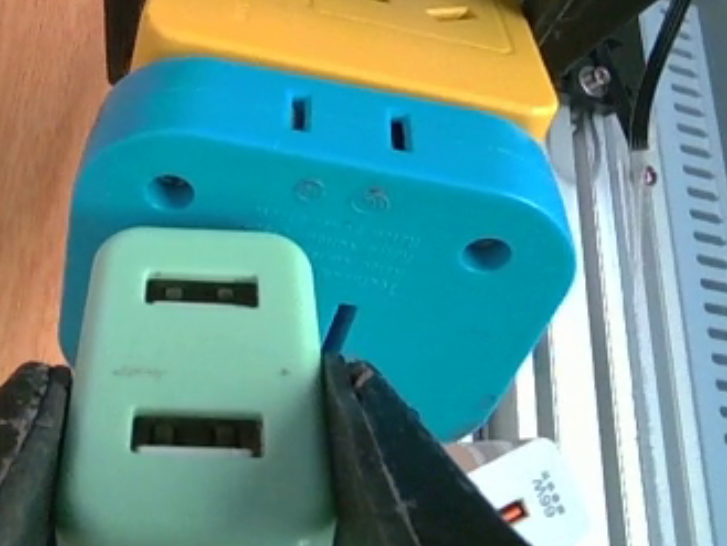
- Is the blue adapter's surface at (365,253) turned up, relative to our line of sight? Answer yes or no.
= no
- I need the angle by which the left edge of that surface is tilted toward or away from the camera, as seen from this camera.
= 3° toward the camera
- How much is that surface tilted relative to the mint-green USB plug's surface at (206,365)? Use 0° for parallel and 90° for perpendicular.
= 84°
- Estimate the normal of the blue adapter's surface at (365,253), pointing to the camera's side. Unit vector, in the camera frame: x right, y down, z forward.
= x=0.03, y=0.70, z=-0.71
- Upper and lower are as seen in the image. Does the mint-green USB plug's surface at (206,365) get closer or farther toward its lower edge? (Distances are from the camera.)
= closer
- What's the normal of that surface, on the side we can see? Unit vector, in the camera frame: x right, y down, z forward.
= x=0.18, y=-0.63, z=-0.75
